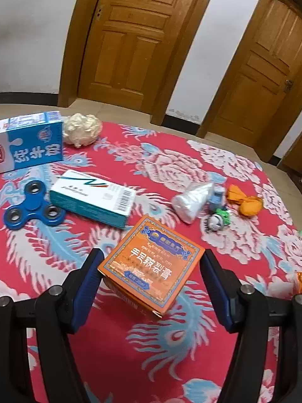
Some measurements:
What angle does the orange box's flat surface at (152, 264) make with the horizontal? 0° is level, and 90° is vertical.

10°

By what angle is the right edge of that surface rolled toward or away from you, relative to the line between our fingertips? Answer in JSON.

{"direction": "away", "degrees": 6}

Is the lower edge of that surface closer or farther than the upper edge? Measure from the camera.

closer

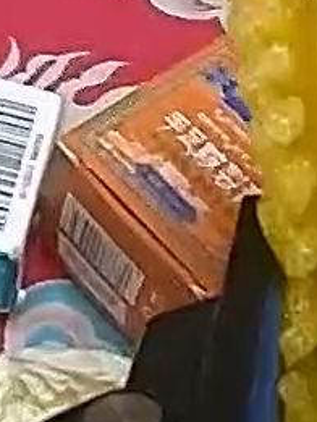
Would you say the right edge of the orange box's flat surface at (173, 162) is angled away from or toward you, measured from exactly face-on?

away

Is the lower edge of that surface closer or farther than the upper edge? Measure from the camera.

closer

